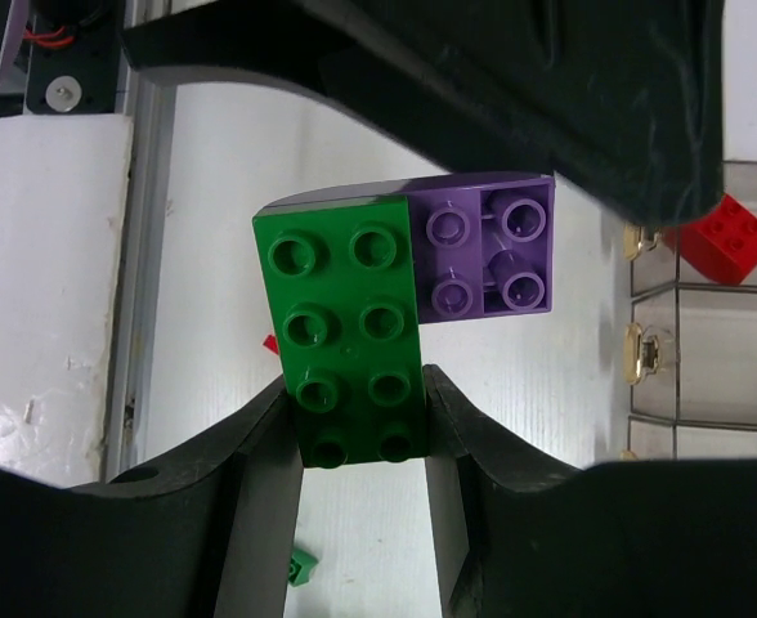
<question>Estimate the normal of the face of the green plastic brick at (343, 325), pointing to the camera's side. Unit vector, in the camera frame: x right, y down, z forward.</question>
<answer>[0.00, 0.36, -0.93]</answer>
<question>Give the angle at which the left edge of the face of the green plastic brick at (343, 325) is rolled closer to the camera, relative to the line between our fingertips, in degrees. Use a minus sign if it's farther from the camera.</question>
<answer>1</answer>
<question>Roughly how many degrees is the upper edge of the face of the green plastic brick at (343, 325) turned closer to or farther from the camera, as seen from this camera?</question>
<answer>closer to the camera by 23°</answer>
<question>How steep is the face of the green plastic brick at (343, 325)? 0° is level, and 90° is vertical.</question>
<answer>29°</answer>
